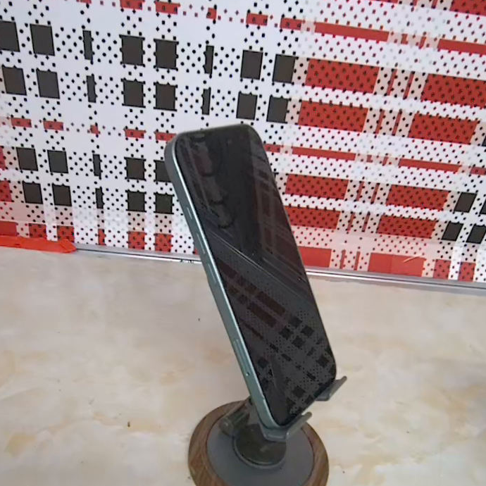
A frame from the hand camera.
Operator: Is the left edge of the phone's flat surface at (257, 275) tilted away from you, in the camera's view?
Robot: no
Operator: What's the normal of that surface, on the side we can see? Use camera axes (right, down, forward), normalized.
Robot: [0.71, -0.28, -0.64]
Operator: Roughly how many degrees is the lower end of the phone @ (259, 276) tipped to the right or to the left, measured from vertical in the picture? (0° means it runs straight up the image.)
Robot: 19 degrees to the right
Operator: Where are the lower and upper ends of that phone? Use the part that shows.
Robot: (308, 418) and (207, 121)
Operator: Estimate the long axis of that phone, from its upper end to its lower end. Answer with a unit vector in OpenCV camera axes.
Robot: [0.36, 0.93, -0.01]
